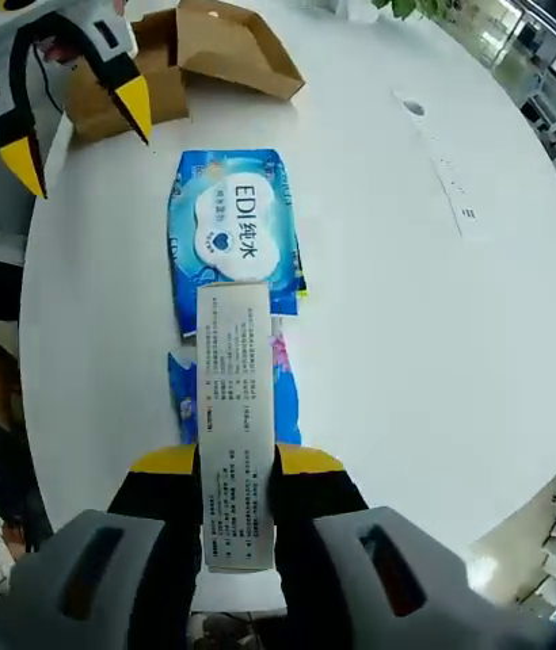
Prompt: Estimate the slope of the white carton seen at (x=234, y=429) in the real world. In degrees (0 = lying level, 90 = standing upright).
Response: 7 deg

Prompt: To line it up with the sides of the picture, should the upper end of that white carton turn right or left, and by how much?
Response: turn it 1 deg right

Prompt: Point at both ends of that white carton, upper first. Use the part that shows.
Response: (x=232, y=283) and (x=236, y=571)

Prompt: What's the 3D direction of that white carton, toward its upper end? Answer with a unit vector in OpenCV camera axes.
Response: x=-0.05, y=-0.97, z=0.25

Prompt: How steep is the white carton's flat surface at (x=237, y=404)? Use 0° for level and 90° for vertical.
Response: 8 deg

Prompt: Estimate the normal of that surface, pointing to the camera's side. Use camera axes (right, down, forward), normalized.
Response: x=0.04, y=-0.25, z=-0.97

